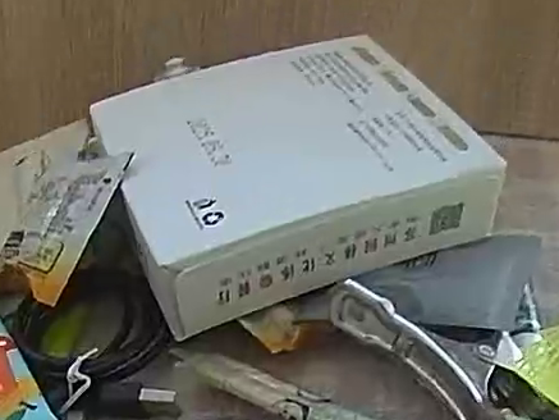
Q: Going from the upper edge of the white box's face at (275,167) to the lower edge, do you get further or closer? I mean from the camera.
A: Closer
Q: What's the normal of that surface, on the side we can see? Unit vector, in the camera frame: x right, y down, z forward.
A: x=-0.07, y=-0.78, z=-0.62
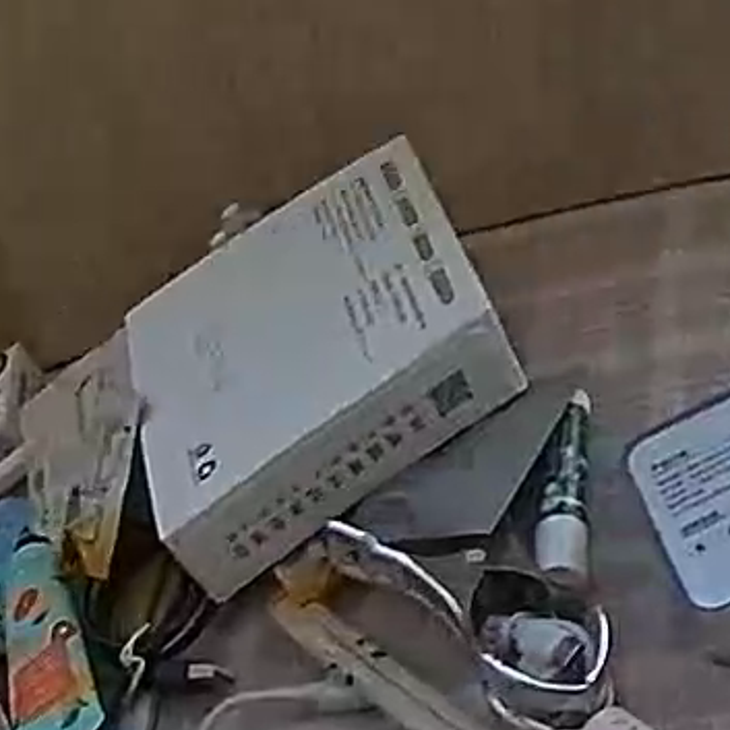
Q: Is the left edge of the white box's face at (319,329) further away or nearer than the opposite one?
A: Further away
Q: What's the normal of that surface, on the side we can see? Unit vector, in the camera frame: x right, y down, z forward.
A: x=-0.44, y=-0.65, z=-0.61
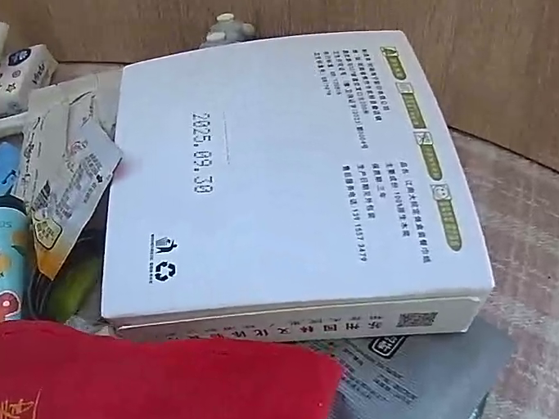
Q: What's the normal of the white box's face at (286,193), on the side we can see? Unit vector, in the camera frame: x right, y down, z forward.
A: x=-0.12, y=-0.55, z=-0.83
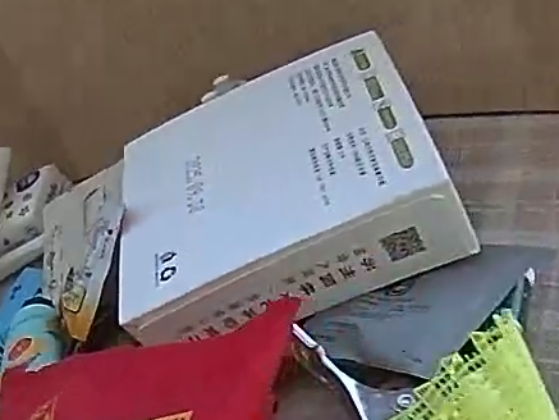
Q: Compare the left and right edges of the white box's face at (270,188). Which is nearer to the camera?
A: Right
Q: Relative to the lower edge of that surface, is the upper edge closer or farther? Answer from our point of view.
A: Farther
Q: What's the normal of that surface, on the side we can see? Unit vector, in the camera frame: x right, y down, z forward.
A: x=-0.46, y=-0.67, z=-0.58
